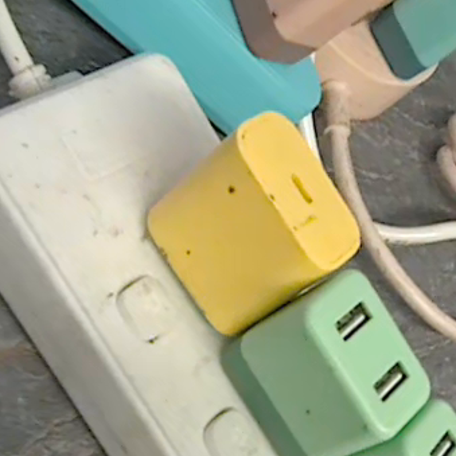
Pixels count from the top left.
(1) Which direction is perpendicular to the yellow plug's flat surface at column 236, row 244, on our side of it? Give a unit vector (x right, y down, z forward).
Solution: x=-0.55, y=0.35, z=-0.76
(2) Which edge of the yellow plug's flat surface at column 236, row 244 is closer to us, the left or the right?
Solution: the right edge
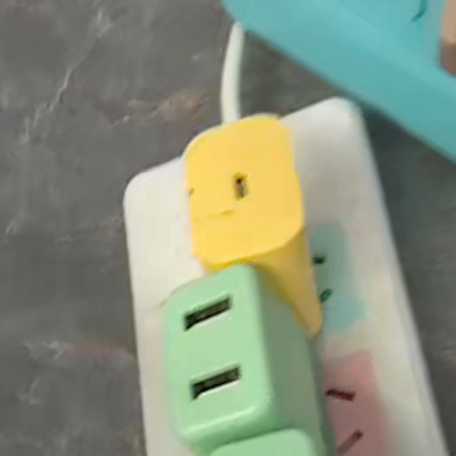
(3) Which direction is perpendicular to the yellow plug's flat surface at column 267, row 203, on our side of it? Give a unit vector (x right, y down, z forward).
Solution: x=-0.21, y=-0.63, z=-0.75
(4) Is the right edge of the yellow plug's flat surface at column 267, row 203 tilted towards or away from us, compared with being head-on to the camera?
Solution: towards us
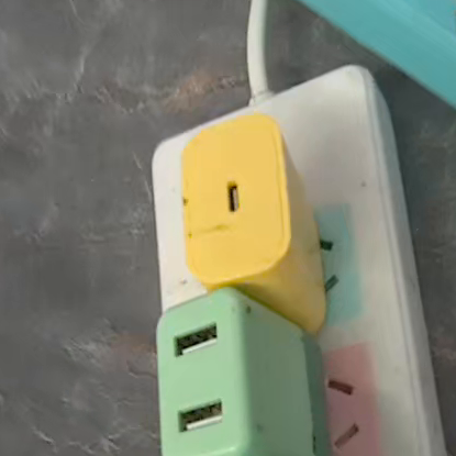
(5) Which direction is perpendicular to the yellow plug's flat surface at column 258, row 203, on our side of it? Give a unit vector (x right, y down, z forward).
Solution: x=-0.35, y=-0.50, z=-0.80
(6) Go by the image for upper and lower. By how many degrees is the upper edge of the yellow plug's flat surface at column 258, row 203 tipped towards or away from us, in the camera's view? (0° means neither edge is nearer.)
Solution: away from us by 33°
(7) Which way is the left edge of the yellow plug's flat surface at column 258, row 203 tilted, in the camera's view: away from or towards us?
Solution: away from us
